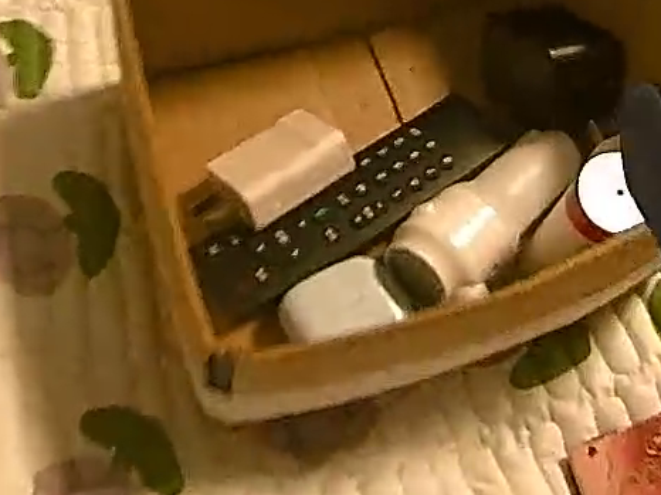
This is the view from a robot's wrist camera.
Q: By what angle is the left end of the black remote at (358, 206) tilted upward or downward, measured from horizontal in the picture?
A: 36 deg downward.
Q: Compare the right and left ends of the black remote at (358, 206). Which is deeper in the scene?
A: The right end.
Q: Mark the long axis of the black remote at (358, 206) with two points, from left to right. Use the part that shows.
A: (208, 310) and (501, 94)
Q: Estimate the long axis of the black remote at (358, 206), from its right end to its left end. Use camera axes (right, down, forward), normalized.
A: [-0.77, 0.58, -0.28]
